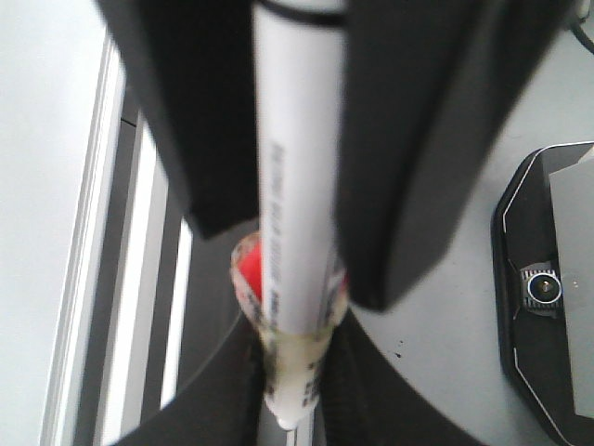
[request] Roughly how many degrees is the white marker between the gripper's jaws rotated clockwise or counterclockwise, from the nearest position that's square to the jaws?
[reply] 3 degrees CCW
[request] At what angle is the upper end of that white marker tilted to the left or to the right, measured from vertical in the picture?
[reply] 1 degree left
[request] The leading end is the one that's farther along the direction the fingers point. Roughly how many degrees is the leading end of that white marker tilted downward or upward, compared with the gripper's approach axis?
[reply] 65 degrees down
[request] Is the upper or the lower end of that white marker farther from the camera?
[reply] lower
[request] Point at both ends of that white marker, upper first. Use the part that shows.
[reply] 295,0 and 300,428
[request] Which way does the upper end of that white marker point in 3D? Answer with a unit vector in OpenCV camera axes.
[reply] x=-0.01, y=-0.68, z=-0.74
